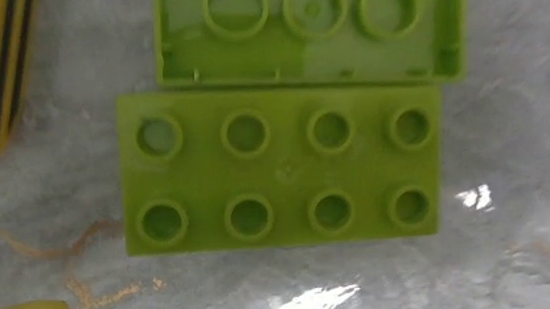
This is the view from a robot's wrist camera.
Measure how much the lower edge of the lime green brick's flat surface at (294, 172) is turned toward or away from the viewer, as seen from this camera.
Away by 7°
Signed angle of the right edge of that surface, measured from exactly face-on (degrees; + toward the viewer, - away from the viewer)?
-5
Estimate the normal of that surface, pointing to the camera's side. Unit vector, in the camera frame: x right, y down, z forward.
[0.06, 0.09, -0.99]
